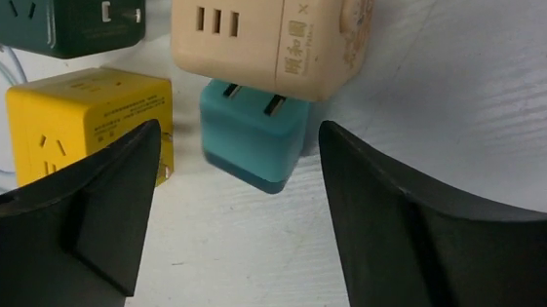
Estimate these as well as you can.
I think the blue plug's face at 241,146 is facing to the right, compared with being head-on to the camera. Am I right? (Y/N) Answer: N
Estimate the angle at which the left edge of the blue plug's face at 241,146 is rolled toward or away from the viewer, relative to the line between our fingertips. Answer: 29° away
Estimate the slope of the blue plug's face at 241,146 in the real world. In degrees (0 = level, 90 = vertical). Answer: 13°
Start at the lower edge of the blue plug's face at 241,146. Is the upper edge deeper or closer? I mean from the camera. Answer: Closer
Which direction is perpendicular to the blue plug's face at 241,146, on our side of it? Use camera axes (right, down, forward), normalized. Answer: [-0.42, 0.56, -0.71]
